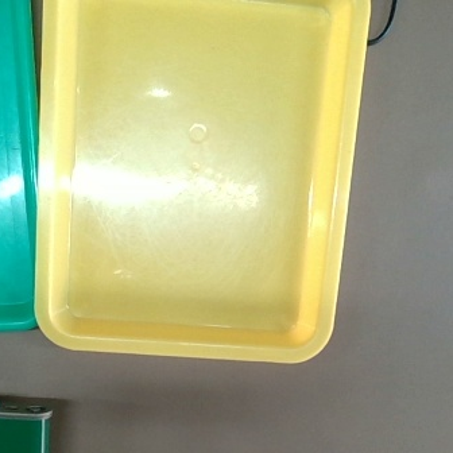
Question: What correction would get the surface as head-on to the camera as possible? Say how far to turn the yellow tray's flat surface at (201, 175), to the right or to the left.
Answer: turn it 4 degrees left

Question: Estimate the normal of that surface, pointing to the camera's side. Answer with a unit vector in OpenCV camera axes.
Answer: x=0.12, y=-0.01, z=-0.99

